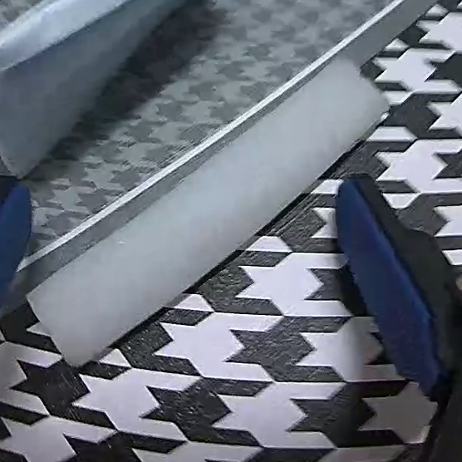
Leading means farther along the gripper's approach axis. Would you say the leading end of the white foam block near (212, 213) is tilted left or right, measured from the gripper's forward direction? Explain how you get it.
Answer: Ends: right (365, 75); left (49, 338)
Axis, left to right (right, down, forward): x=0.74, y=-0.64, z=0.21
Fingers: x=-0.10, y=-0.59, z=0.80
Result: Right.
